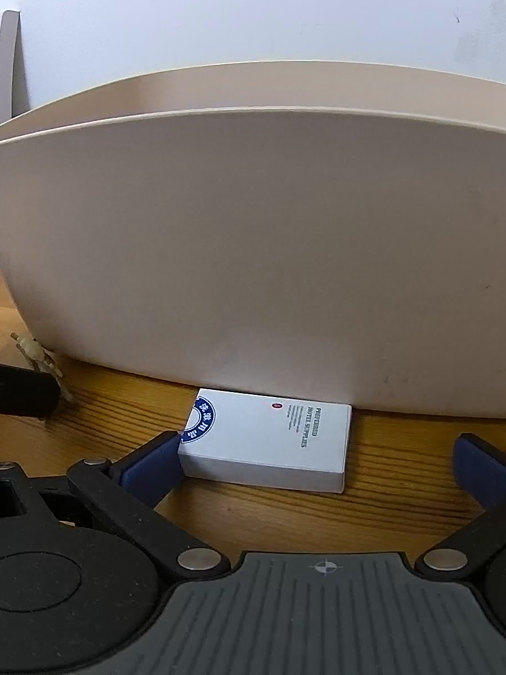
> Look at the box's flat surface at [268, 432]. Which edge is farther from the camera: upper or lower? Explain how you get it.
Normal (right, down, forward): x=-0.06, y=-0.77, z=-0.64
Result: the upper edge
